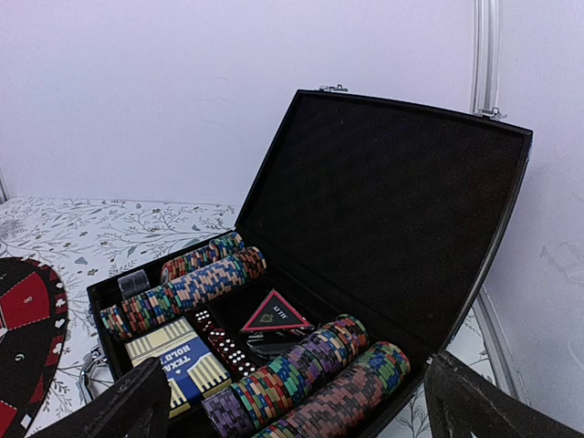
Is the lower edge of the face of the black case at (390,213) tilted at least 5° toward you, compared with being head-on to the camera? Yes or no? Yes
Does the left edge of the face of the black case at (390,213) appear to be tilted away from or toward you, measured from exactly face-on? Away
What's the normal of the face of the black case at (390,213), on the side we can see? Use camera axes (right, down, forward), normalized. [-0.65, -0.24, -0.72]
